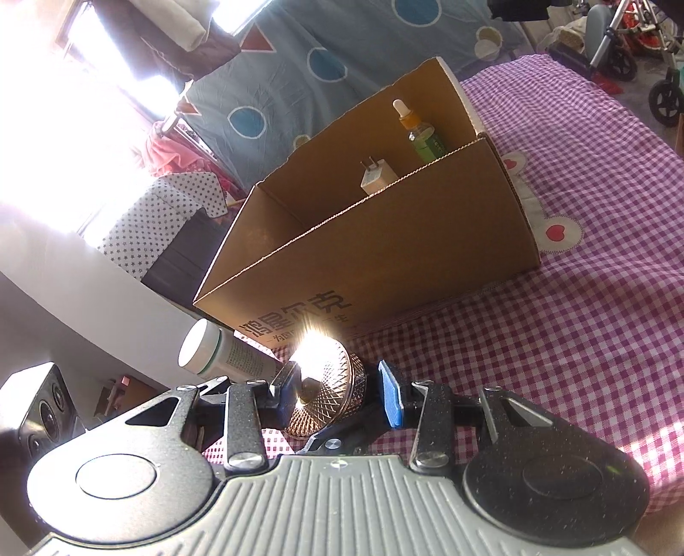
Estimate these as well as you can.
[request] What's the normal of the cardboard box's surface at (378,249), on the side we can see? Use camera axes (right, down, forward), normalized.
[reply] (-0.13, 0.78, -0.61)
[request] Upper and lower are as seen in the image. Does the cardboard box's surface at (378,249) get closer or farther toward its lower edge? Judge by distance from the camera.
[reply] Farther.
